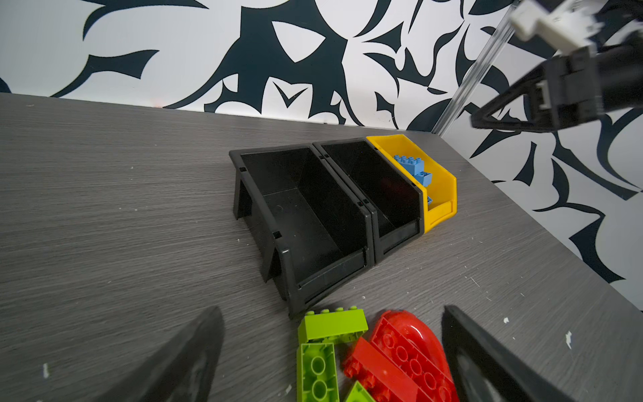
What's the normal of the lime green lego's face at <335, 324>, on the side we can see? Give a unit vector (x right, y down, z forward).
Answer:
[0.29, -0.69, -0.66]
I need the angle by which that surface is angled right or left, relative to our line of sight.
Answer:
21 deg right.
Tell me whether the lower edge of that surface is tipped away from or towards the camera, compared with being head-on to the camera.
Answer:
Towards.
